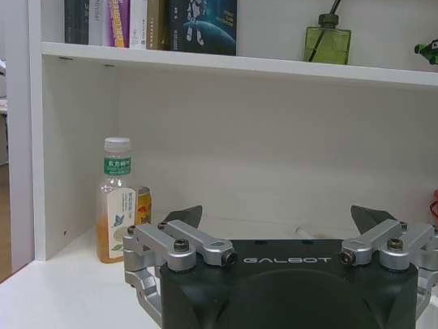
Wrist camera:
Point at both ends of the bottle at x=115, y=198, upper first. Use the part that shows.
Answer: x=119, y=138 and x=110, y=262
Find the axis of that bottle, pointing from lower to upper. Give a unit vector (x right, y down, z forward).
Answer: x=0.08, y=-0.99, z=-0.10
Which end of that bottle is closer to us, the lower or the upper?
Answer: Upper
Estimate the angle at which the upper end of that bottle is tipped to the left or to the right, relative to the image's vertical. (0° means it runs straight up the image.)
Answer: 4 deg right
